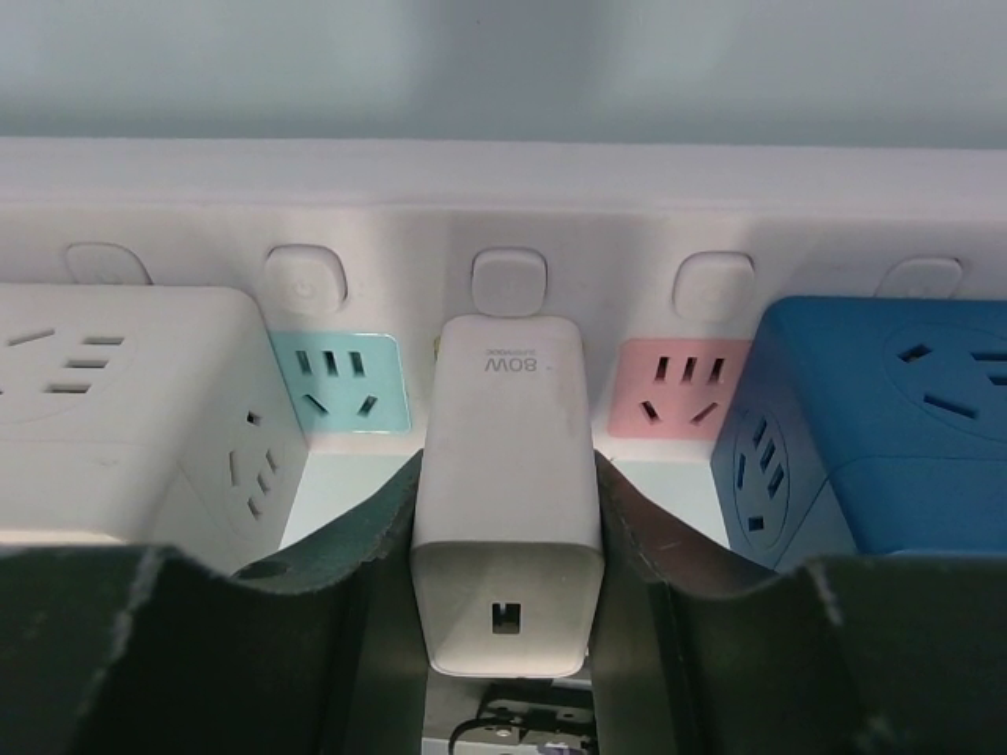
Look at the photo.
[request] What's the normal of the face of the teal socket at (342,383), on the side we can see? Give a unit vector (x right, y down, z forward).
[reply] (-0.04, 0.68, -0.73)
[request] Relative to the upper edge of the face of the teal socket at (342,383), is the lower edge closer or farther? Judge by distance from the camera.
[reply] Farther
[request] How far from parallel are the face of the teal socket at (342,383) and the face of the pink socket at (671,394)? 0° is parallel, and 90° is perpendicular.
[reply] 1 degree
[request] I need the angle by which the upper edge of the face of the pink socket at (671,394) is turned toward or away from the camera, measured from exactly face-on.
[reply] 46 degrees toward
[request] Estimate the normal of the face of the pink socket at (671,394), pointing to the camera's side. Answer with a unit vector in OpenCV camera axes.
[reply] (-0.05, 0.69, -0.72)
